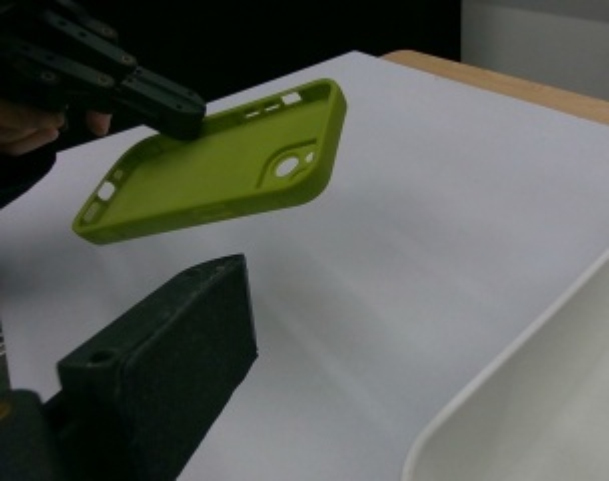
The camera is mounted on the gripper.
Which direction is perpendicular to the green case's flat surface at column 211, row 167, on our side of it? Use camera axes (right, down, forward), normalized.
[-0.53, -0.59, -0.61]
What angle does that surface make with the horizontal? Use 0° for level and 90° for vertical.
19 degrees
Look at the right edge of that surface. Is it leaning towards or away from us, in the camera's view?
Towards
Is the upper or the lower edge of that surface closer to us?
Lower
